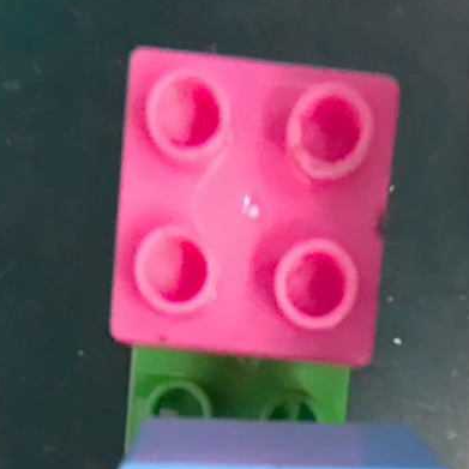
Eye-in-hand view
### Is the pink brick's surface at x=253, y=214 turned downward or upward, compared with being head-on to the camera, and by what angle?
upward by 11 deg

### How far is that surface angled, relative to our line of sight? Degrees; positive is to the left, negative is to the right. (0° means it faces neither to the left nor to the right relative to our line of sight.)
3

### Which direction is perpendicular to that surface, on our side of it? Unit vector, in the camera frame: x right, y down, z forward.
x=-0.07, y=-0.18, z=-0.98

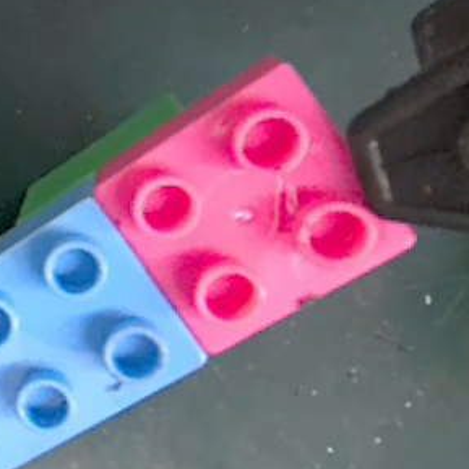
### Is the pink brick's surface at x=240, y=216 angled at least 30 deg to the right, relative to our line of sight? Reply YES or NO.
NO

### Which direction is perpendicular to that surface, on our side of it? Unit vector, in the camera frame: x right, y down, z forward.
x=0.34, y=0.05, z=-0.94

